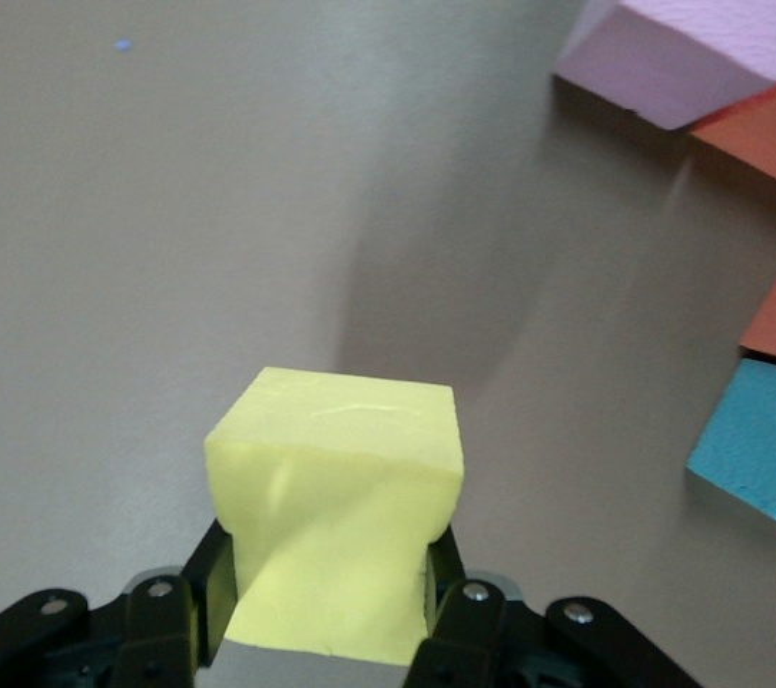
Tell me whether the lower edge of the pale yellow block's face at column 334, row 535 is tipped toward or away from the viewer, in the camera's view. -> Away.
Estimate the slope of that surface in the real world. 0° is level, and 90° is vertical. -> 7 degrees.
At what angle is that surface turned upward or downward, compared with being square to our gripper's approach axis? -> 9 degrees down.
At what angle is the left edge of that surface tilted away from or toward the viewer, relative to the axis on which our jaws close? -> 4 degrees away.
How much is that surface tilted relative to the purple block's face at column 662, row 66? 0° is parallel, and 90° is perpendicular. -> 82 degrees.
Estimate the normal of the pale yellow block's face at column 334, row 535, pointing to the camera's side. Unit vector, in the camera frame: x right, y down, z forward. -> x=-0.03, y=0.24, z=-0.97
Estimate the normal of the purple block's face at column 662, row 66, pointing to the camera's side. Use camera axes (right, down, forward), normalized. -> x=-0.43, y=0.90, z=0.09
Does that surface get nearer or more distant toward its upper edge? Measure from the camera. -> Nearer.
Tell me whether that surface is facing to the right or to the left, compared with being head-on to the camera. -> Left.
